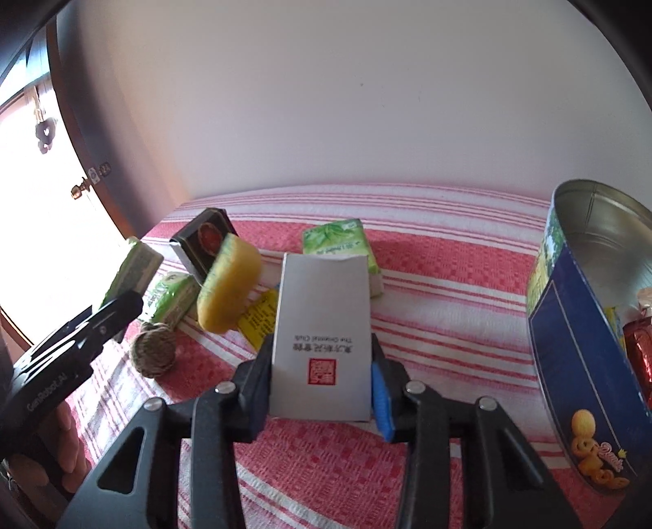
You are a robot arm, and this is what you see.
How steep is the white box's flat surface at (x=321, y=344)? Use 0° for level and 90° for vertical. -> 26 degrees.
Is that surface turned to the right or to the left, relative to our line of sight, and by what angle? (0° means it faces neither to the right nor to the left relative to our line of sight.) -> To the right by 2 degrees.
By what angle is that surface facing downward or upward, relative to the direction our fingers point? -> Upward by 41 degrees.
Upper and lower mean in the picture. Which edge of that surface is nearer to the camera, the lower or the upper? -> The lower edge.
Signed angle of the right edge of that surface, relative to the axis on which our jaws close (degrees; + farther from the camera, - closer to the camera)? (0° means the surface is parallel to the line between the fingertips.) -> 1
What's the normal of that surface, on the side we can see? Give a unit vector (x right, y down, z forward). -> (0.04, -0.49, -0.87)
